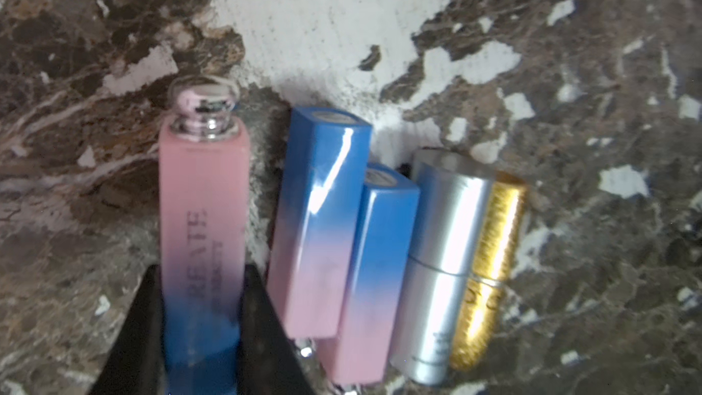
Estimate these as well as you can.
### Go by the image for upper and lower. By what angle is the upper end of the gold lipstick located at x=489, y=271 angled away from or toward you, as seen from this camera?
Toward by 26°

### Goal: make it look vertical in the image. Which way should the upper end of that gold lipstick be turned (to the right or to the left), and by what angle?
Turn it left by 14°

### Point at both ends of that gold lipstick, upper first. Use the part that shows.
x=514, y=175 and x=463, y=374

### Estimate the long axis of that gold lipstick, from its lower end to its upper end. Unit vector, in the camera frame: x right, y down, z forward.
(0.21, -0.90, -0.38)

